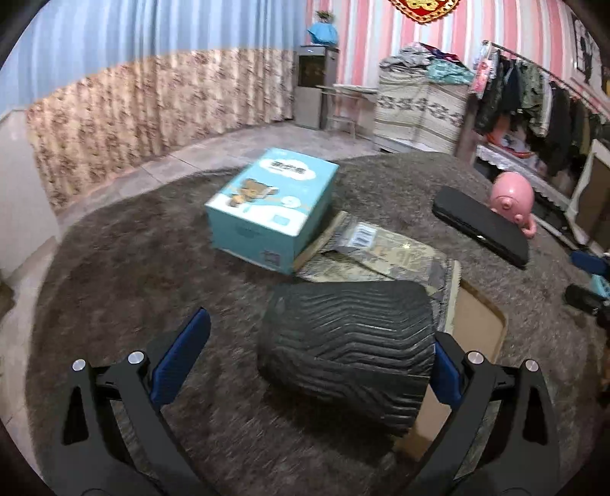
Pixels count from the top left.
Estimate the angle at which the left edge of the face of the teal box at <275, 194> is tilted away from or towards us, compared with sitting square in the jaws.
7 degrees towards
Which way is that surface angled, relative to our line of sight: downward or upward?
up
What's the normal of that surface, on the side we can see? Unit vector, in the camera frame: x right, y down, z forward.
[0.13, -0.64, -0.75]
